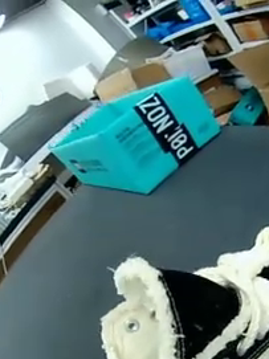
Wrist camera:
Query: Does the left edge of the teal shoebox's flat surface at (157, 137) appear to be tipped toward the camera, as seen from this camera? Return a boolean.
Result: True
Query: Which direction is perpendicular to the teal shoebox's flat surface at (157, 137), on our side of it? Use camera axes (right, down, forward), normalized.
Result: x=0.49, y=0.07, z=-0.87
